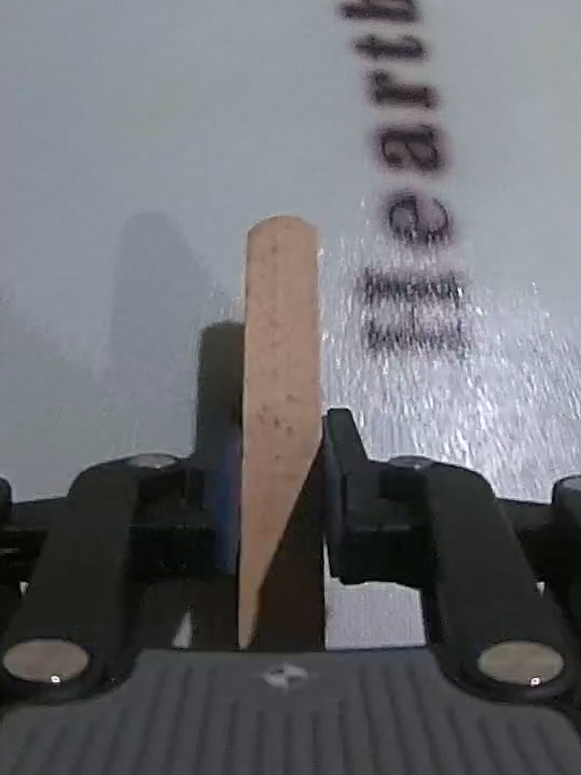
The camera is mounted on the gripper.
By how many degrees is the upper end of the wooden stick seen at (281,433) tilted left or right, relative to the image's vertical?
1° left
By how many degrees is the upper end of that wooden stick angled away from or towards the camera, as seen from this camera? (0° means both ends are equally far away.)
18° away
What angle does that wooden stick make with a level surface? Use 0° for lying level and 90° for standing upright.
6°
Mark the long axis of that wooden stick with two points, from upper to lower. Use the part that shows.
(277,217) and (286,648)
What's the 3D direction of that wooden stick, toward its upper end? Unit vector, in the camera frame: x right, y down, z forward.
x=-0.02, y=-0.94, z=0.34
